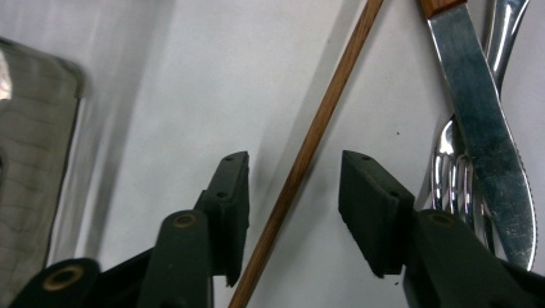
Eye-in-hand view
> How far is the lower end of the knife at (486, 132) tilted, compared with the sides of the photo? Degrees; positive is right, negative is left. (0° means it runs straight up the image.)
18
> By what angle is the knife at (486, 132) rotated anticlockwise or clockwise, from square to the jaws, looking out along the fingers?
19 degrees anticlockwise
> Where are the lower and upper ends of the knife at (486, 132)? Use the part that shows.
(531, 268) and (446, 10)
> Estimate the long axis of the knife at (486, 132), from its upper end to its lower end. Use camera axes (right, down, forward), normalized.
[0.32, 0.95, 0.02]
